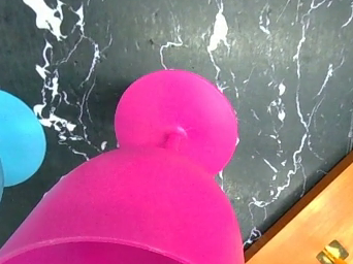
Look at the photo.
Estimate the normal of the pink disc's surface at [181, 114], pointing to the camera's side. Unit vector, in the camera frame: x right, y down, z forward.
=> [-0.08, 0.25, -0.97]
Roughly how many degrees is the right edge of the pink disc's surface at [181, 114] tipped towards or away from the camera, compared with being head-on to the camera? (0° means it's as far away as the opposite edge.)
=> 4° towards the camera
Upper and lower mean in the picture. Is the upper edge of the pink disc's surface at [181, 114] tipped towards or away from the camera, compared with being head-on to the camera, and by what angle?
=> 12° towards the camera
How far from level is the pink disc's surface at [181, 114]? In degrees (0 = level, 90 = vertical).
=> 11°
